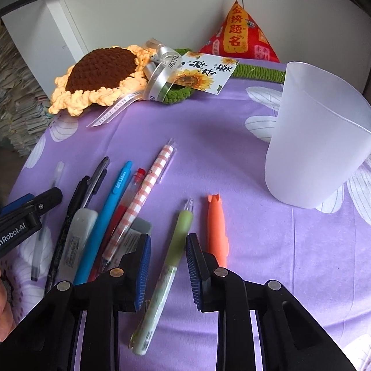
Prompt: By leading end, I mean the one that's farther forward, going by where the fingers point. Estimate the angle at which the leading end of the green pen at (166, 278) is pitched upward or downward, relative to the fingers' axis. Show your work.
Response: Ends: upper (192, 198); lower (136, 354)
Axis, lower to upper (right, down, forward): [0.27, -0.84, 0.47]
Fingers: [-0.10, -0.22, 0.97]
Result: Upward by 50 degrees

